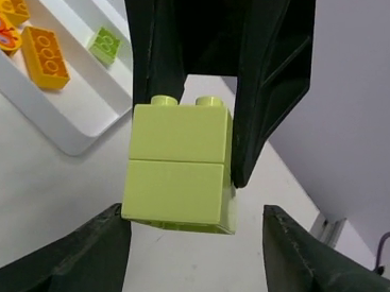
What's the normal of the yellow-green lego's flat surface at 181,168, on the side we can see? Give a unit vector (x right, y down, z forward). (-0.21, -0.23, -0.95)
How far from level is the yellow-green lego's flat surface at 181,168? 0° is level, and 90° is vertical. 59 degrees
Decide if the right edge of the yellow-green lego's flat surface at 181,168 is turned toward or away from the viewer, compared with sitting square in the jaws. toward
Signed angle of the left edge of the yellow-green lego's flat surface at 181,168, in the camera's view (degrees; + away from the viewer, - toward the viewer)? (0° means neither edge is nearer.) 15
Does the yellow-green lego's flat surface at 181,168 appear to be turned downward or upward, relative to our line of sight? up
